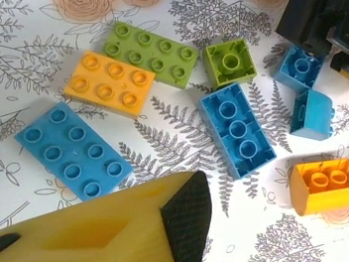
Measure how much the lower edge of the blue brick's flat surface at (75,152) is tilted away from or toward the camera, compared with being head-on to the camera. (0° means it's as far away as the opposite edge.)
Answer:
7 degrees toward the camera.
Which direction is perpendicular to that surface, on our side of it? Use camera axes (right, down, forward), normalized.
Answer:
[0.09, -0.16, -0.98]
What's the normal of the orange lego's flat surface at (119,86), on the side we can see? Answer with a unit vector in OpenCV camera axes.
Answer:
[0.09, -0.16, -0.98]
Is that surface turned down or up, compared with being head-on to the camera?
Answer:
Up.
